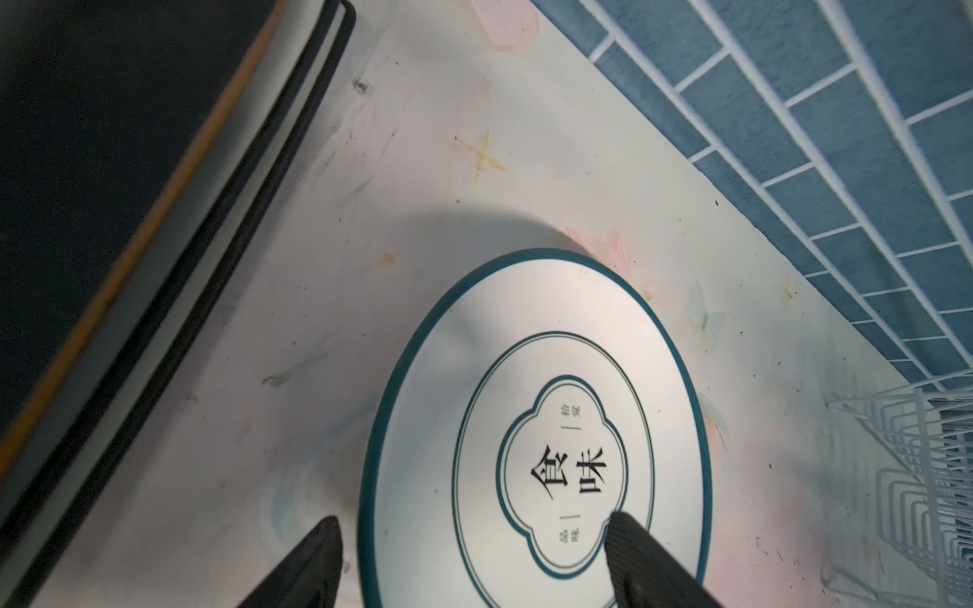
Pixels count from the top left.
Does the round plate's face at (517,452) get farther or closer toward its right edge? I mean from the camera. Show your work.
Normal (right, down, forward): [0.52, -0.20, -0.83]
Result: farther
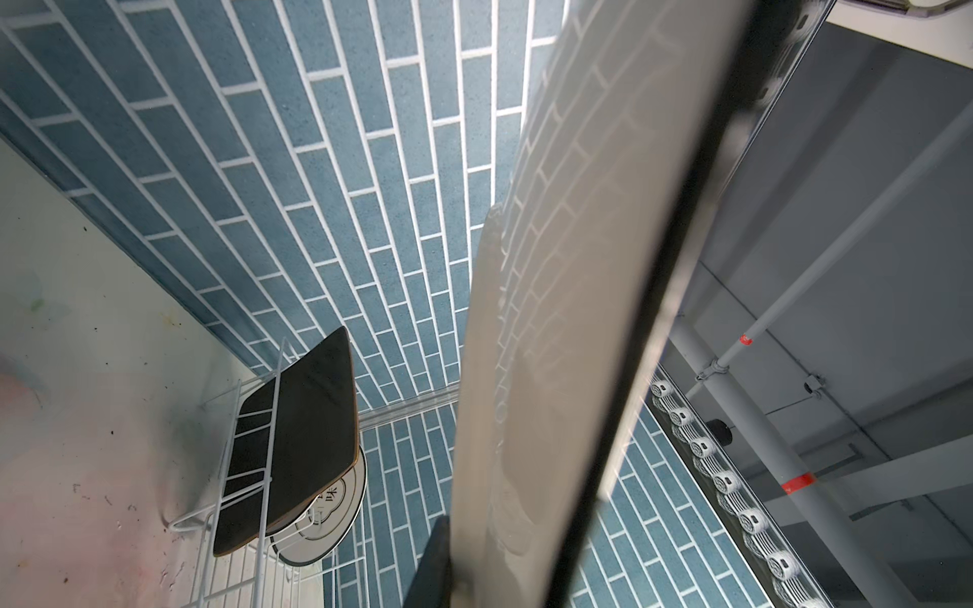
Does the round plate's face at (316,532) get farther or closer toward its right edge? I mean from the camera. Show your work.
Normal (right, down, forward): [-0.26, -0.69, -0.68]
Result: closer
